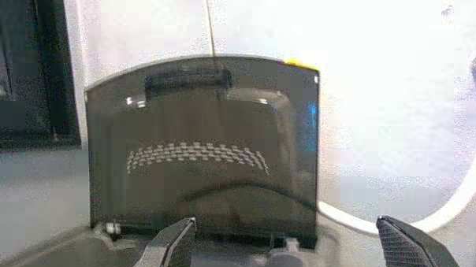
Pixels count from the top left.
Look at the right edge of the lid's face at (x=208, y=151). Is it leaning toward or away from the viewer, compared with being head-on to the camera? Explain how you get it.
Normal (right, down, forward): [-0.36, -0.03, -0.93]
Result: toward
